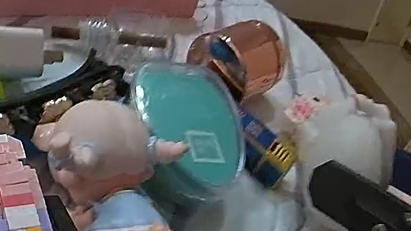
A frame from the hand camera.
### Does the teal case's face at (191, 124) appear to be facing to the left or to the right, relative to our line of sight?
Right

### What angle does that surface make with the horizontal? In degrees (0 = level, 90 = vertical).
6°

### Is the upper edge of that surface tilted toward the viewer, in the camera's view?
Nope

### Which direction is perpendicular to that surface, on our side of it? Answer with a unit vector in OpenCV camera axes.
(0.47, -0.65, -0.60)

